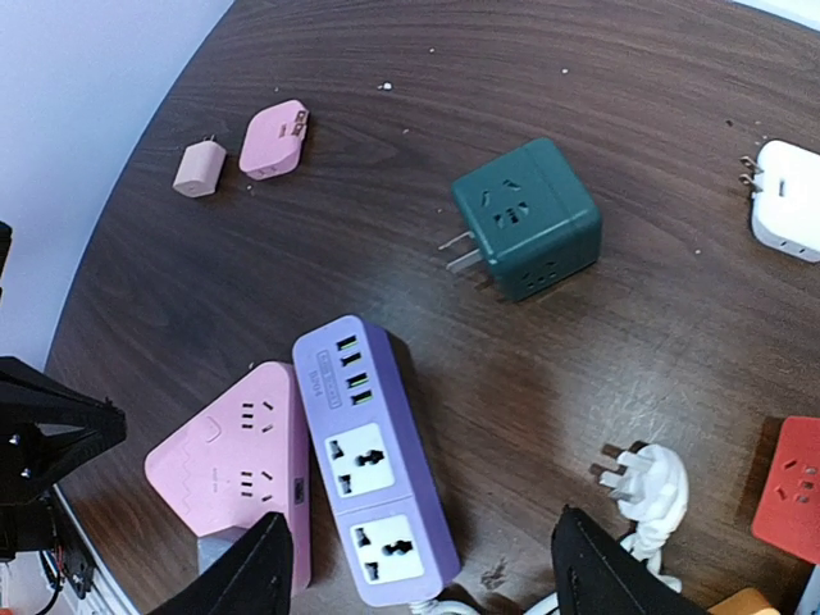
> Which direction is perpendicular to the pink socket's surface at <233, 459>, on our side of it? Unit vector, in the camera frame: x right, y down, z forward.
x=-0.18, y=-0.26, z=-0.95
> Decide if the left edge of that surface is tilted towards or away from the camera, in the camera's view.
away from the camera
